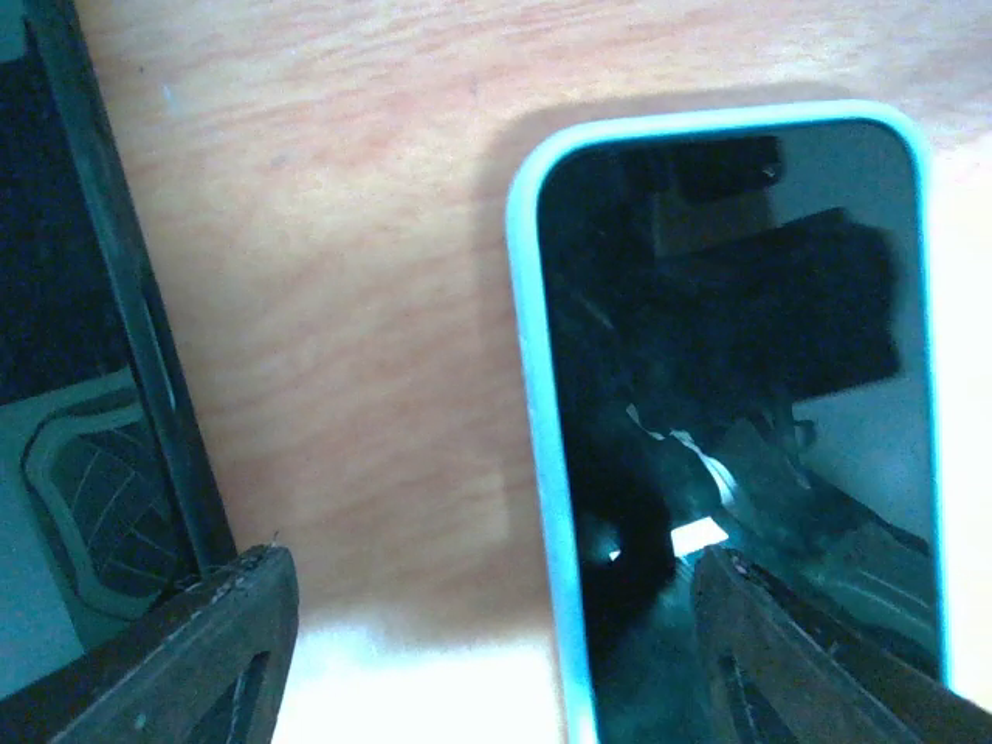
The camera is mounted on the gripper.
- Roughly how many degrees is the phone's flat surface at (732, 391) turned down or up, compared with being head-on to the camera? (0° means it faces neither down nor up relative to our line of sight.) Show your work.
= Normal (right, down, forward): (0.17, 0.11, -0.98)
Result: 9° down
